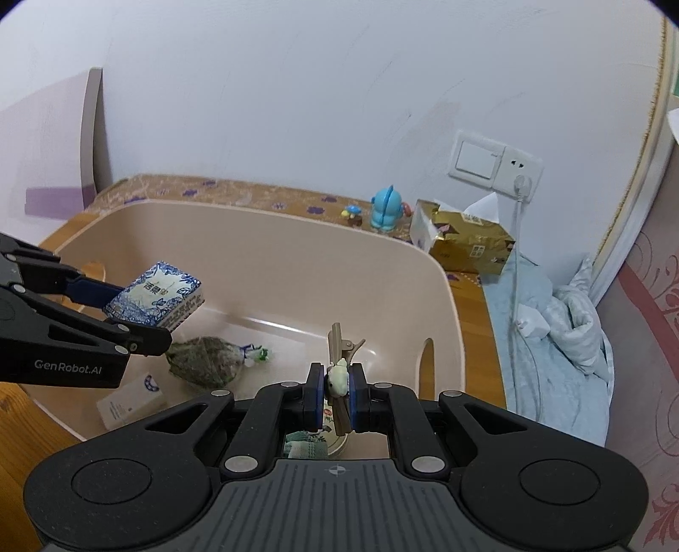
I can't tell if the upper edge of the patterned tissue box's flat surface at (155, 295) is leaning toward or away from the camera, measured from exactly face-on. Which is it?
Away

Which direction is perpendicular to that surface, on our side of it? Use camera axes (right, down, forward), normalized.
(0.16, -0.72, -0.68)

